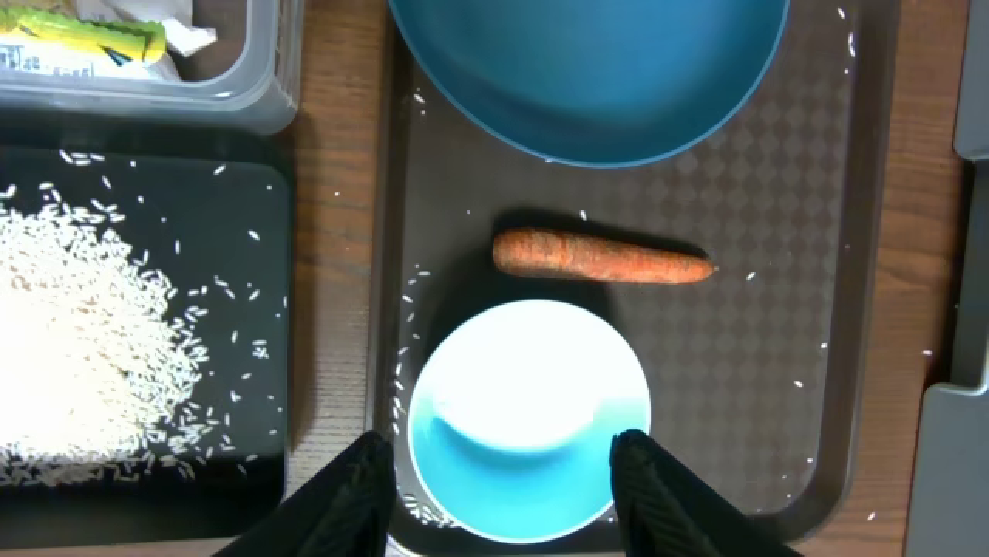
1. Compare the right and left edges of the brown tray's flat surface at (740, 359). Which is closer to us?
the left edge
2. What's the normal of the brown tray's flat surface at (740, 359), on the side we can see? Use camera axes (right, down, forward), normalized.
x=0.16, y=0.05, z=-0.99
